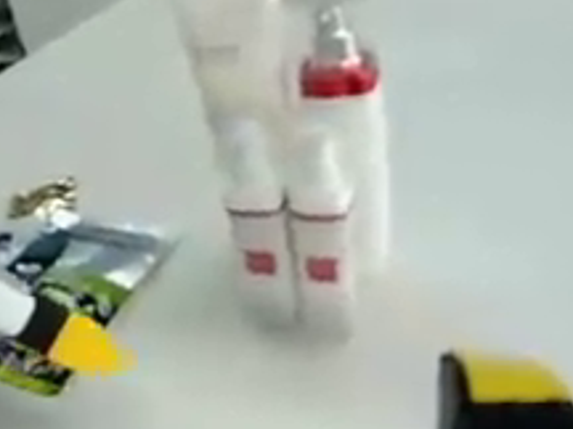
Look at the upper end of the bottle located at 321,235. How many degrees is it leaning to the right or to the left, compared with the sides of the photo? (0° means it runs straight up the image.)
To the left by 5 degrees
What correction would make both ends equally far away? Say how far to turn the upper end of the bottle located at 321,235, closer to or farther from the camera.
Turn it farther from the camera by 34 degrees
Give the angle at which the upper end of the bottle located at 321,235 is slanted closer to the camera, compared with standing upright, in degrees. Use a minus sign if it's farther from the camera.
-6
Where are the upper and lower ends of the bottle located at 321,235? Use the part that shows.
309,131 and 327,339
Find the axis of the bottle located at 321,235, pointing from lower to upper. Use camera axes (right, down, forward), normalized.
x=-0.12, y=-0.86, z=-0.50
